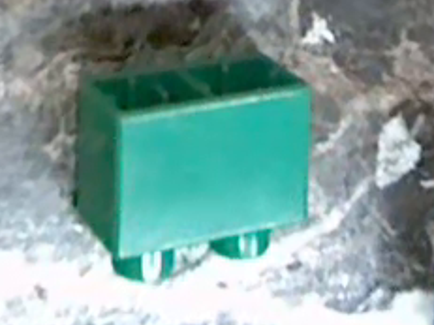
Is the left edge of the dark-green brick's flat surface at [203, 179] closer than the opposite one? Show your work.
Normal (right, down, forward): [0.46, 0.33, -0.83]
Result: yep
